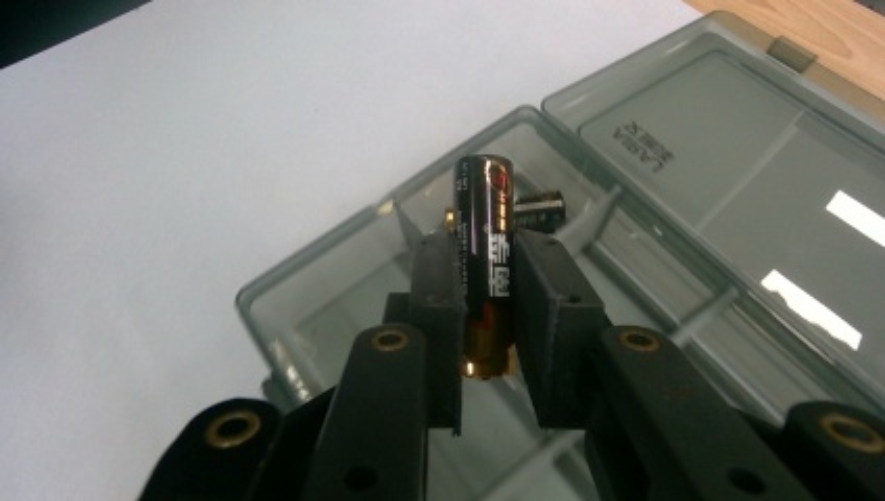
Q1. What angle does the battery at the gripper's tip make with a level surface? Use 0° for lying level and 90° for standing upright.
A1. 23 degrees

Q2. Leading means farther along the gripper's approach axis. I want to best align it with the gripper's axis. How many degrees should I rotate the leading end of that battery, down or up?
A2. turn it down by 69 degrees

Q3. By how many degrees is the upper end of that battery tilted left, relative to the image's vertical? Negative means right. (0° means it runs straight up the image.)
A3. 2

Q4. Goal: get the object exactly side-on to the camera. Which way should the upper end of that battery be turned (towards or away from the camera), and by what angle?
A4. turn it towards the camera by 1 degree

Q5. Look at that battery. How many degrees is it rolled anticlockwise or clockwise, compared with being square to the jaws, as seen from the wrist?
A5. anticlockwise by 2 degrees

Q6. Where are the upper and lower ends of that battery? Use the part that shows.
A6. column 484, row 155 and column 490, row 377

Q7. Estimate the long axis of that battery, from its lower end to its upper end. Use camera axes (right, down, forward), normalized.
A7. [-0.02, -1.00, 0.05]

